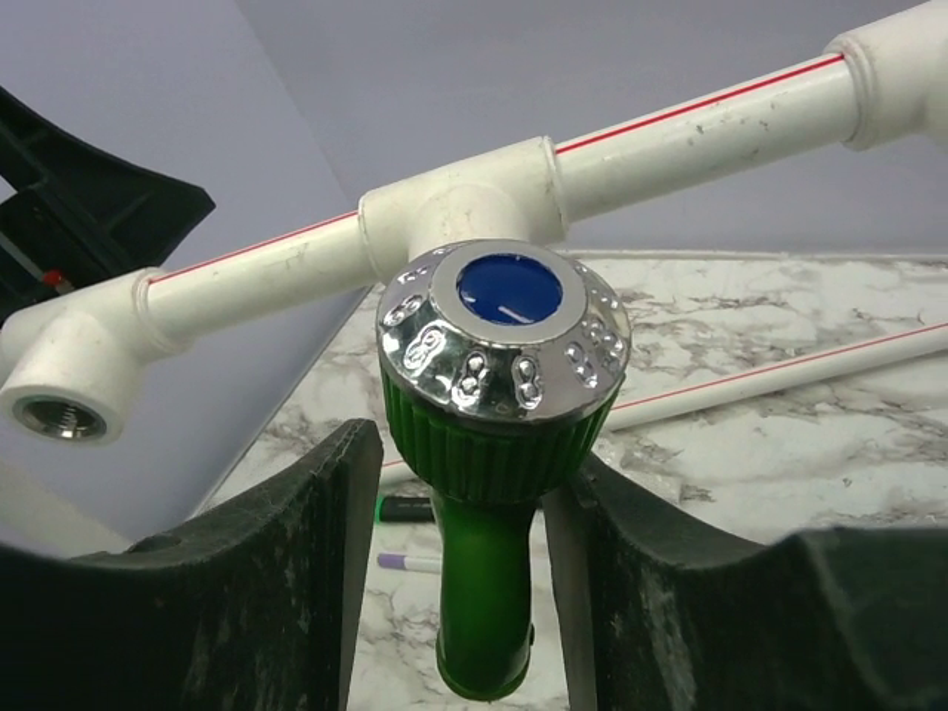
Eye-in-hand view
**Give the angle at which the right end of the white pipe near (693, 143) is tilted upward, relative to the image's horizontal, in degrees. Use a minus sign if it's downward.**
18

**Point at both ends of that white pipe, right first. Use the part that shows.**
(855, 89) and (558, 188)

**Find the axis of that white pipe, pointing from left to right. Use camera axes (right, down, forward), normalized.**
[0.94, -0.28, -0.19]

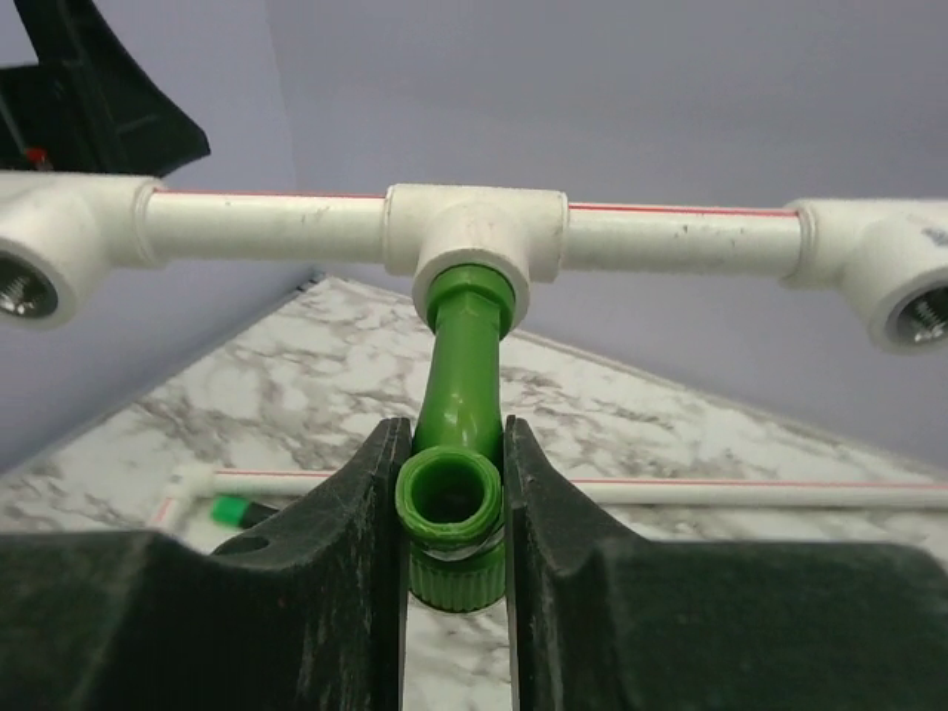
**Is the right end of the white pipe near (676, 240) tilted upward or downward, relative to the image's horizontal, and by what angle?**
3 degrees downward

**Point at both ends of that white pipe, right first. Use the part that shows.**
(801, 247) and (564, 233)

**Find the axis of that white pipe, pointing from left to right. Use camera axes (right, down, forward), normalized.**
[1.00, 0.05, 0.01]

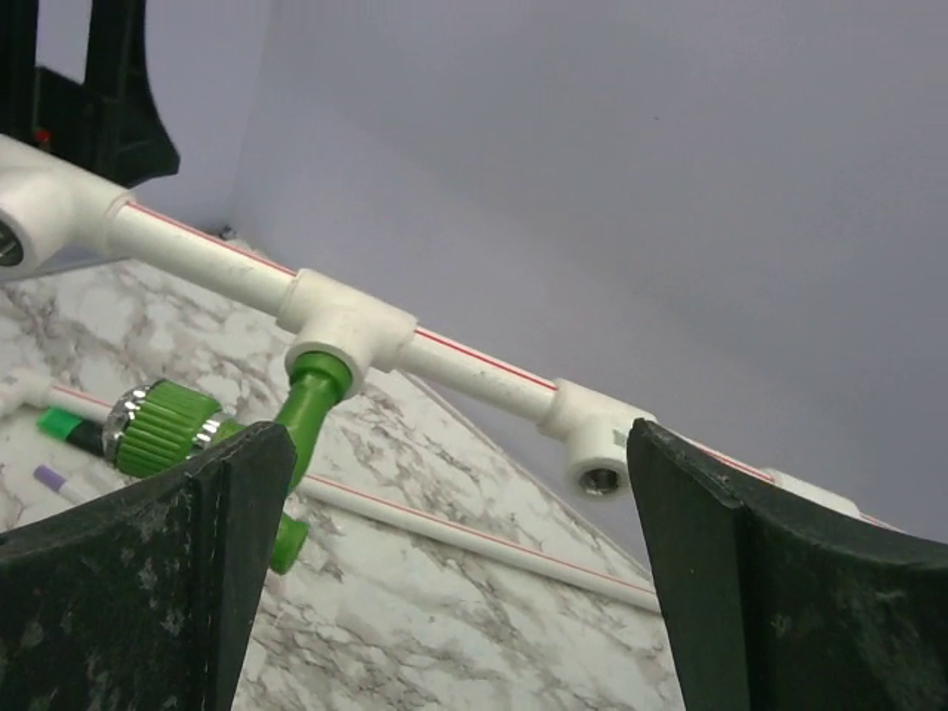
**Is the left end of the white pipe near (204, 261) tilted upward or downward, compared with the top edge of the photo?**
upward

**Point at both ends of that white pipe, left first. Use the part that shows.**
(113, 220) and (284, 297)

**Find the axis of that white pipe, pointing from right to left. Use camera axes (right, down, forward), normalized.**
[-0.89, -0.41, -0.19]

